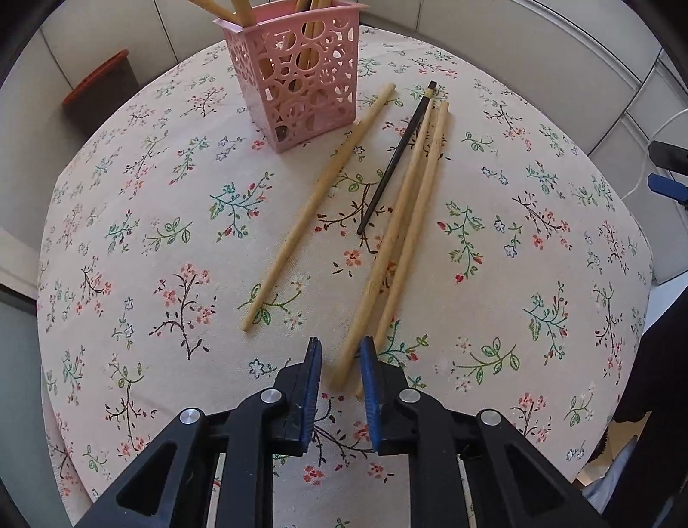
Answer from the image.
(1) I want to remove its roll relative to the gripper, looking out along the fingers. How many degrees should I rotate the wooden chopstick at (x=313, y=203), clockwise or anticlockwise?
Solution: Turn it 28° anticlockwise
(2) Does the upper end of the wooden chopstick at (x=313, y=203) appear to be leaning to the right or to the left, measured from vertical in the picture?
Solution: Right
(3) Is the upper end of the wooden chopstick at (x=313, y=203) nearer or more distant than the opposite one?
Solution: More distant
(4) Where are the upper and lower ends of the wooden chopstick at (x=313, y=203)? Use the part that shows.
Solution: (x=393, y=83) and (x=243, y=331)
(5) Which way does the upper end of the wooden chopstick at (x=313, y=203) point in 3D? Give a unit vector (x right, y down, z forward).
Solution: [0.40, -0.85, 0.35]
